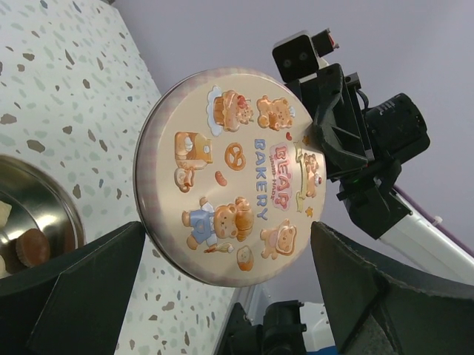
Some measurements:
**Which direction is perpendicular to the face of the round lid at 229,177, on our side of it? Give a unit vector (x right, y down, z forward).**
(0.57, -0.03, -0.82)

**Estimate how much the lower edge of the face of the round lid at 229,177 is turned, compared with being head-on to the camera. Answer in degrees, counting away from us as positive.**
-2

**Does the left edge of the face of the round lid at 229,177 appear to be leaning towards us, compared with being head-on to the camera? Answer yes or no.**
Yes.

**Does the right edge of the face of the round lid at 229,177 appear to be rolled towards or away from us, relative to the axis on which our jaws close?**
Away from us.

